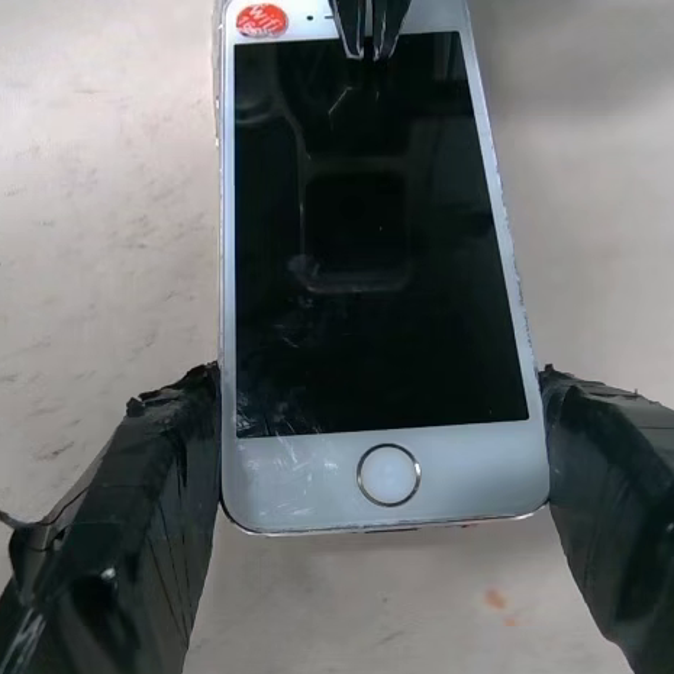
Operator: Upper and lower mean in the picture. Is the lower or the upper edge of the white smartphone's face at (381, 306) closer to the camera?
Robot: Lower
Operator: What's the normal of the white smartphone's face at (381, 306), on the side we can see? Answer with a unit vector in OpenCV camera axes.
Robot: x=-0.01, y=-0.32, z=-0.95
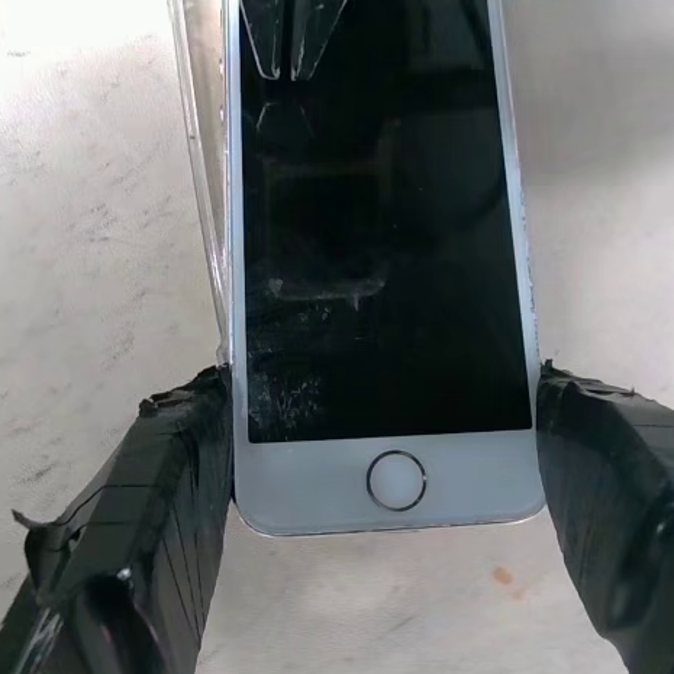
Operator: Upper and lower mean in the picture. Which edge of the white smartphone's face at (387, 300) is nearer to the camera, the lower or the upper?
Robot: Lower
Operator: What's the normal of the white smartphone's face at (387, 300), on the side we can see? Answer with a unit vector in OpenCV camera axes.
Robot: x=0.03, y=-0.14, z=-0.99
